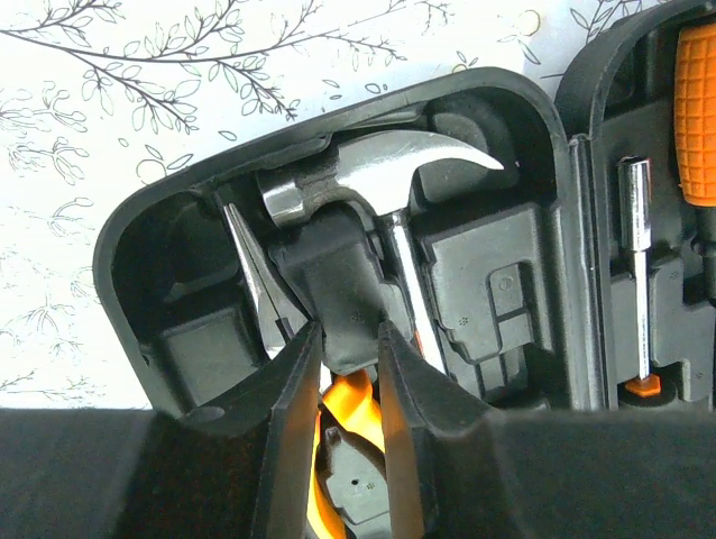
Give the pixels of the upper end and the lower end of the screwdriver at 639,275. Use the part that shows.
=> 631,156 and 646,396
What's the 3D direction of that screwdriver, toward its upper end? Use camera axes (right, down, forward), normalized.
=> [-0.31, -0.88, -0.37]
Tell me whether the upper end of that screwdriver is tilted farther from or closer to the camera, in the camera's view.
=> Closer.
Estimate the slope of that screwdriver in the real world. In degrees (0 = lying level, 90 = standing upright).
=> 2°.
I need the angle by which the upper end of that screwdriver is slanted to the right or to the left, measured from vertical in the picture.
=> Left by 4°.
